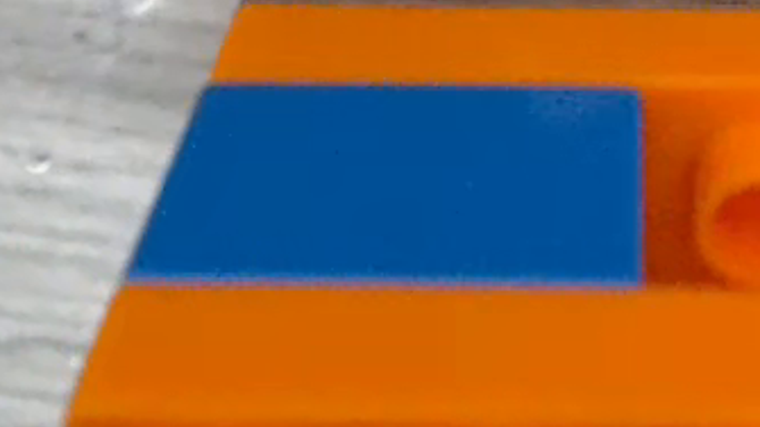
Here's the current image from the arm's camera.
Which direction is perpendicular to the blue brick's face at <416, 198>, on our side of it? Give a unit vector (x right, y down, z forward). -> x=-0.05, y=-0.74, z=-0.67
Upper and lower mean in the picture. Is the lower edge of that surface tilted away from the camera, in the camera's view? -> no
